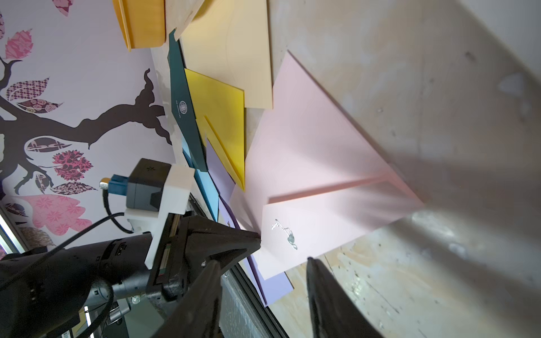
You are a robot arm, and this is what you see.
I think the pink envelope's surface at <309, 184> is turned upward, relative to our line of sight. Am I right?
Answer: nope
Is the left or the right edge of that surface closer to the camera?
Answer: the right edge
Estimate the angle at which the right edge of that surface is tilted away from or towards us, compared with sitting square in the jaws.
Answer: towards us by 53 degrees
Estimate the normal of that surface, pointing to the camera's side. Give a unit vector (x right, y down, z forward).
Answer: (-0.79, 0.28, -0.55)
